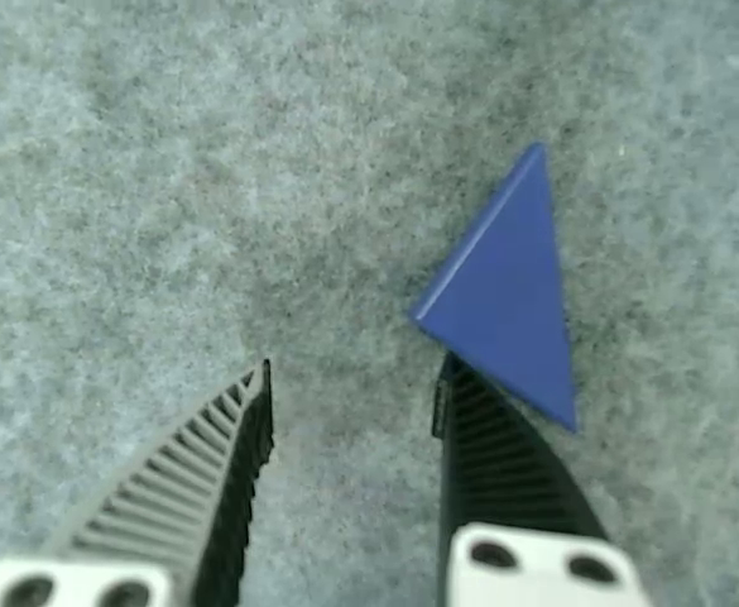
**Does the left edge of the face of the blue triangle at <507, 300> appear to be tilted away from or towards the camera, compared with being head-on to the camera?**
Towards.

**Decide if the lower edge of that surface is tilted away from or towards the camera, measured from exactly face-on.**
Away.

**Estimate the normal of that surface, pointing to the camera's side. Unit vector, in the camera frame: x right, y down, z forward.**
(0.13, 0.14, -0.98)

